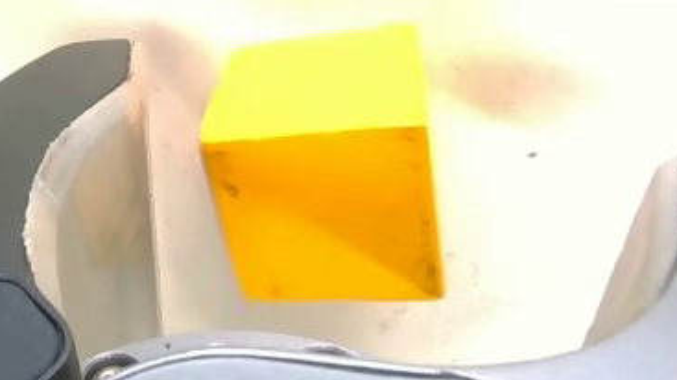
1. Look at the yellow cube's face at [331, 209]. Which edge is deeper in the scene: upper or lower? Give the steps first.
Normal (right, down, forward): [-0.05, 0.58, -0.81]
Result: Lower
